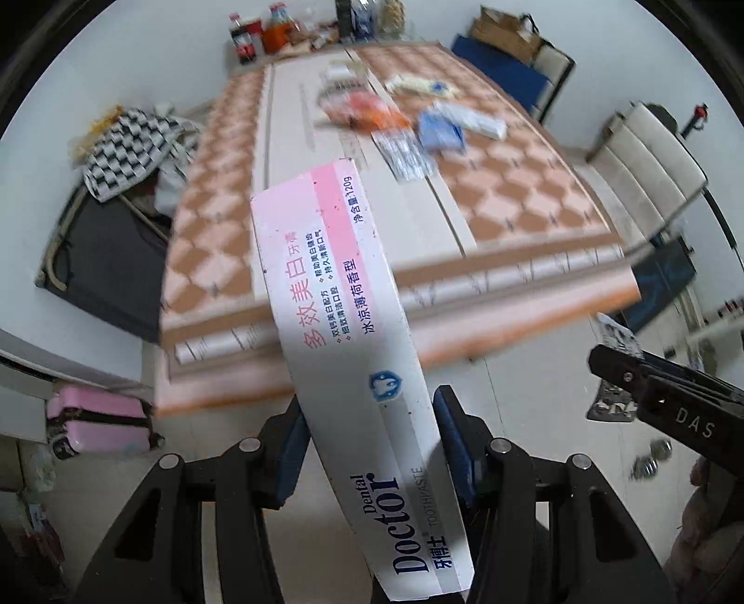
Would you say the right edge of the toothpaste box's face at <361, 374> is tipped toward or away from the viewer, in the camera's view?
toward
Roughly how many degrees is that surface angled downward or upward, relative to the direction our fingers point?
up by 15°
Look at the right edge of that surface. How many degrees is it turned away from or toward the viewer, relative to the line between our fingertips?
toward by 8°
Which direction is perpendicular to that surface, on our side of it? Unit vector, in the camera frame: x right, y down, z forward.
(-0.13, -0.05, -0.99)
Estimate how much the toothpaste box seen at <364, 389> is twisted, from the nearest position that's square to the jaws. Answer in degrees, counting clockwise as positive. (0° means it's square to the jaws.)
-18
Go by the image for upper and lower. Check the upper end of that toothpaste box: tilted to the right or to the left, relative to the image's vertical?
left
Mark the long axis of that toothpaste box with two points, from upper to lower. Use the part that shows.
<302, 168> and <436, 600>
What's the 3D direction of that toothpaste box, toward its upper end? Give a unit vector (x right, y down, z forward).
(-0.28, -0.96, 0.09)
